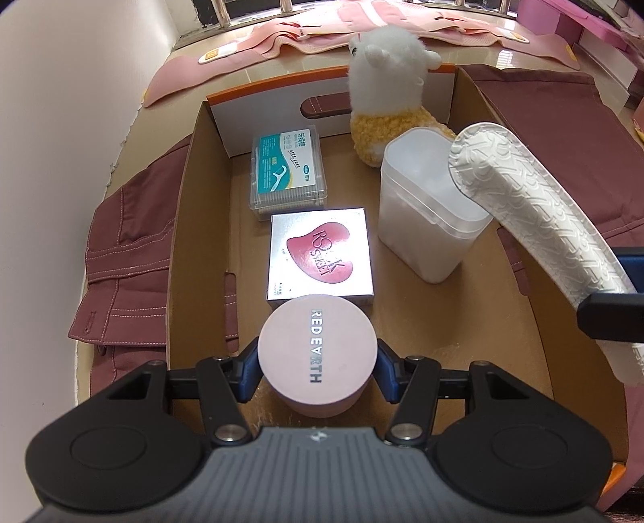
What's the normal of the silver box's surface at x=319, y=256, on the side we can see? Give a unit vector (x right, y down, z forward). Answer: [-0.08, -0.44, -0.90]
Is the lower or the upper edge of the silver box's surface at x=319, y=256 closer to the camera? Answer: The lower edge
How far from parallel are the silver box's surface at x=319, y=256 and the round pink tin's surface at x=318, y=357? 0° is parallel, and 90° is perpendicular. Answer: 12 deg
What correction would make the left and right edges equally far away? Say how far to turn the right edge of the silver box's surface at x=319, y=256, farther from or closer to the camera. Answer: Turn it farther from the camera by 5 deg
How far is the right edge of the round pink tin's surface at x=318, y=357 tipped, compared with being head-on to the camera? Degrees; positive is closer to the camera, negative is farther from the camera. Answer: 2
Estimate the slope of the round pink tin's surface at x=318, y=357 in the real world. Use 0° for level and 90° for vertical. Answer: 13 deg
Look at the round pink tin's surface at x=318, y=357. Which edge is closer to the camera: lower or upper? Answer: The lower edge
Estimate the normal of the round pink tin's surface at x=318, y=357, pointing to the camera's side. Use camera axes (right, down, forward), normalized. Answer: [-0.02, -0.60, -0.80]
